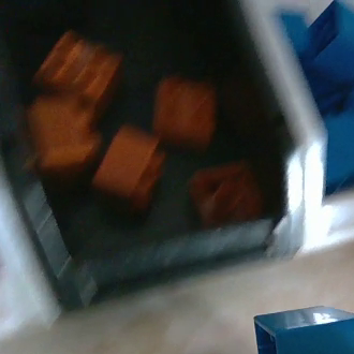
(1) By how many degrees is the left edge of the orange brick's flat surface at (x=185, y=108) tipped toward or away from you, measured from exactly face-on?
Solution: Toward by 4°
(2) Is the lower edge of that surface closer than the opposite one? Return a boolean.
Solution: True
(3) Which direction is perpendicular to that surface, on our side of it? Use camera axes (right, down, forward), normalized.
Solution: (0.03, -0.39, -0.92)
